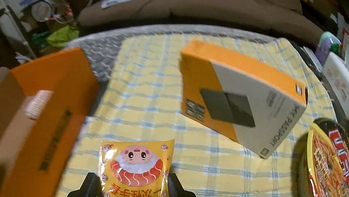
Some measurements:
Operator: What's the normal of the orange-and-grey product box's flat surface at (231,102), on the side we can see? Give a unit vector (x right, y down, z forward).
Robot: x=-0.51, y=0.60, z=-0.62
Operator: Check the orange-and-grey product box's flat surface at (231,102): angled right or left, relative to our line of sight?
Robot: left
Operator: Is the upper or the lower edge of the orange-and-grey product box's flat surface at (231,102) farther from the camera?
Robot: lower
